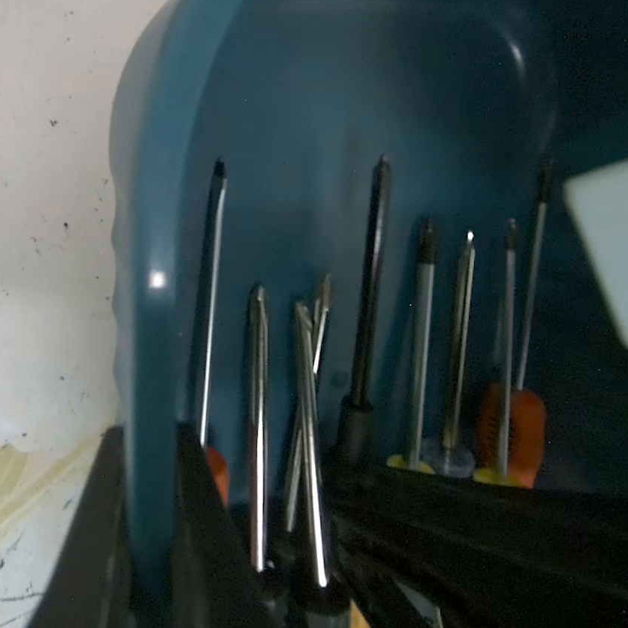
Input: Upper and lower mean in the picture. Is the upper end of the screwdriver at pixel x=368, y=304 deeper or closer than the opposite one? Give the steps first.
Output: Ends: upper x=383, y=157; lower x=351, y=466
Axis, lower to upper (right, down, forward): (0.15, -0.97, -0.18)
Result: Closer
